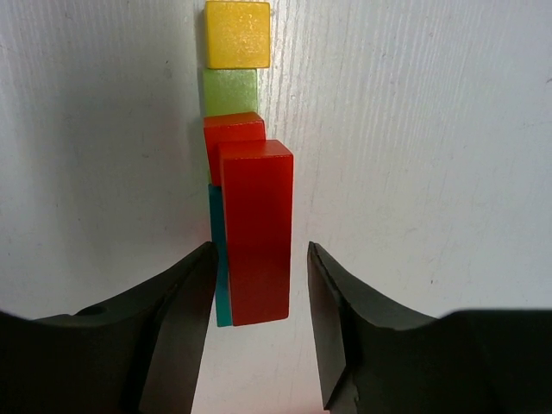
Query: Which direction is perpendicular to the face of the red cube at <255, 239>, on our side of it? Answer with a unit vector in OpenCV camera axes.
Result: (0.19, 0.38, -0.90)
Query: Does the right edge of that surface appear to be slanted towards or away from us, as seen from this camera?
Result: away
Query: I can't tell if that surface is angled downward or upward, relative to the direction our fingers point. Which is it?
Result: up
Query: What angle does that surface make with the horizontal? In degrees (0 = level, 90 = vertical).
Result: 1 deg
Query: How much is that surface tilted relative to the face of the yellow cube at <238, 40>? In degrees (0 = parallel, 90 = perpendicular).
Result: 1 deg
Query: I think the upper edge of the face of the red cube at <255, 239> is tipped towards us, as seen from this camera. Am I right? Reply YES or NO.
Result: YES
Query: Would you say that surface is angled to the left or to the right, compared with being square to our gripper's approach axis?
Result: right
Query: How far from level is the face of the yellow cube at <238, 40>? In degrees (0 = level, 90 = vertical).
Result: 1 deg
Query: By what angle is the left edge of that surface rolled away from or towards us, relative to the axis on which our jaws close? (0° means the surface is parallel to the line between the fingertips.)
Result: 13 deg towards
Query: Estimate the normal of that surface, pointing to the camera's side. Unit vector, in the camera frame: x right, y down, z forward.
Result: (0.22, 0.38, -0.90)
